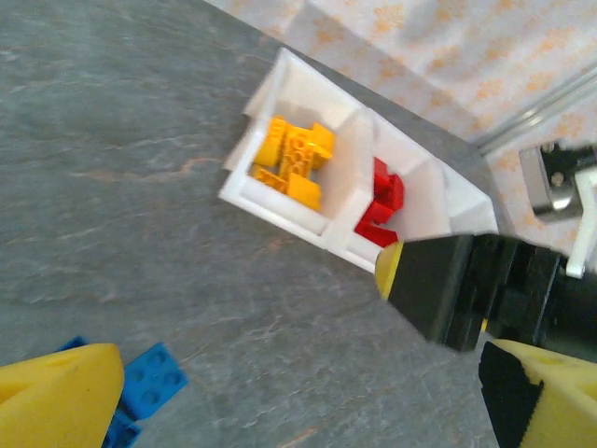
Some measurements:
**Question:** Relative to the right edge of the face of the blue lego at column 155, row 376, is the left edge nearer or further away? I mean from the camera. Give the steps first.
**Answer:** Normal (right, down, forward): [0.54, -0.44, -0.72]
Result: nearer

